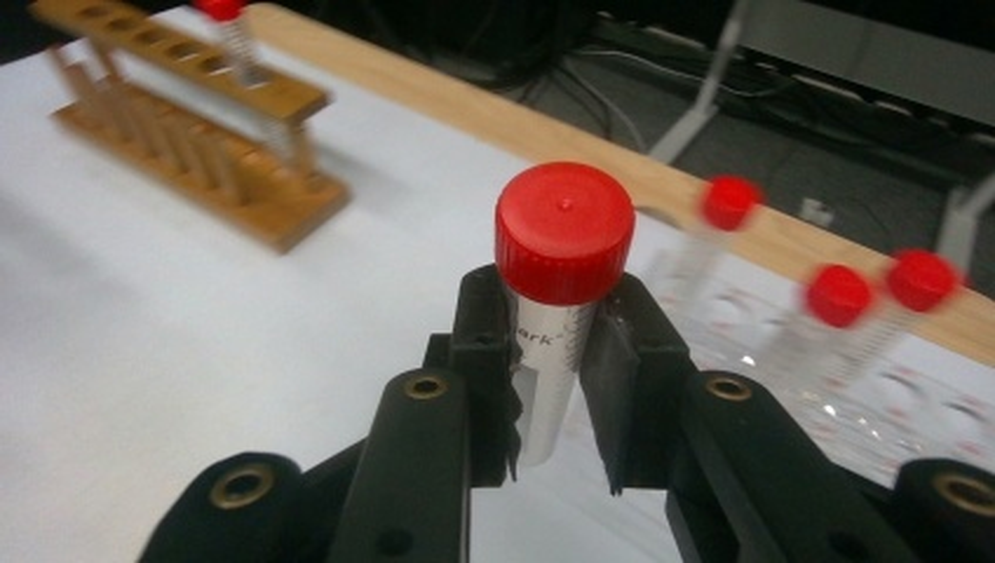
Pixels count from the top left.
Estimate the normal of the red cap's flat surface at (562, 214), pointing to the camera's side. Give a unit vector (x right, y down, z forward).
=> (-0.12, -0.37, -0.92)
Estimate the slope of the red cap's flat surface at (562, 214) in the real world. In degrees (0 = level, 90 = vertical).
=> 21°
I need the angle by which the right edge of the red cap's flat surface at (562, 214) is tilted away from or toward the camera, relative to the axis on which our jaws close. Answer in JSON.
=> {"direction": "toward", "degrees": 7}
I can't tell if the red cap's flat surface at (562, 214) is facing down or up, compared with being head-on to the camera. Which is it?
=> Up
